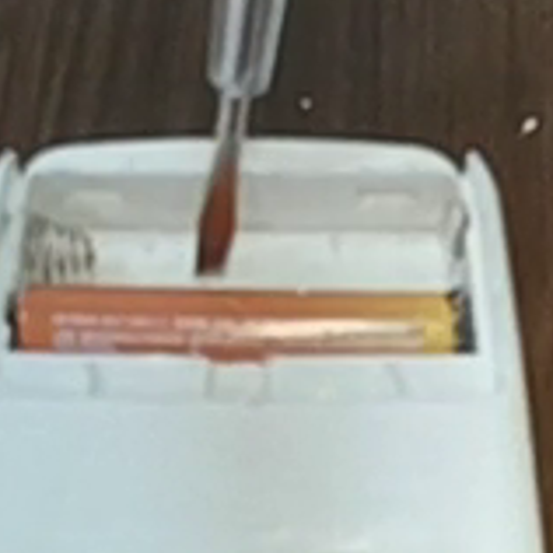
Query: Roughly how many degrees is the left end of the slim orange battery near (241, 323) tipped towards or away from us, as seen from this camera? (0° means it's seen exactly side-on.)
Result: 0 degrees.
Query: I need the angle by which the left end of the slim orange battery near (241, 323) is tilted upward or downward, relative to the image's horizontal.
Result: 2 degrees upward.
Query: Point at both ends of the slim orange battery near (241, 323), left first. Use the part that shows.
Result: (15, 314) and (467, 328)
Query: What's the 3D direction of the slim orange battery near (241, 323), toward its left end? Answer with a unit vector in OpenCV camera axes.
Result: (-1.00, -0.03, -0.02)
